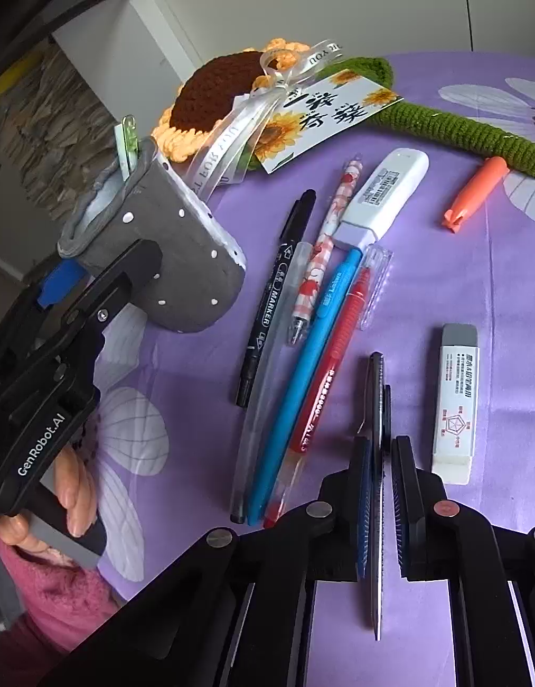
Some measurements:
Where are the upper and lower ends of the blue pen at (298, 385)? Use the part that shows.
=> (356, 248) and (250, 524)
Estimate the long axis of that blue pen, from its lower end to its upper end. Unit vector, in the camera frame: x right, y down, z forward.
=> [0.39, -0.91, 0.13]
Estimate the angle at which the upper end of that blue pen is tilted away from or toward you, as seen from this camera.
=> 4° away
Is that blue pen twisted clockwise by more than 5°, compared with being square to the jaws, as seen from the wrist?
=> yes
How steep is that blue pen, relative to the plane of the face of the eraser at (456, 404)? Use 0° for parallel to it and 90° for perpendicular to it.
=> 1°
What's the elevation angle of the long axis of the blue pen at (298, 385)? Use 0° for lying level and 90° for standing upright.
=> 2°
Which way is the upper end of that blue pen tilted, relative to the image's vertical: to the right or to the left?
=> right
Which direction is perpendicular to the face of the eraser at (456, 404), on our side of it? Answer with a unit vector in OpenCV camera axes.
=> [-0.48, -0.35, -0.81]
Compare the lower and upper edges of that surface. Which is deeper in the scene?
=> upper
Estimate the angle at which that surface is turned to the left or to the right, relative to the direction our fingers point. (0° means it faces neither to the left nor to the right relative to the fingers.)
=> 12° left
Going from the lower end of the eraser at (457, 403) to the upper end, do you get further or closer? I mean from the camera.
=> further
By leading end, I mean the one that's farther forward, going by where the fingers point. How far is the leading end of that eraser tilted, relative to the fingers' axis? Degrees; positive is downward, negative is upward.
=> -59
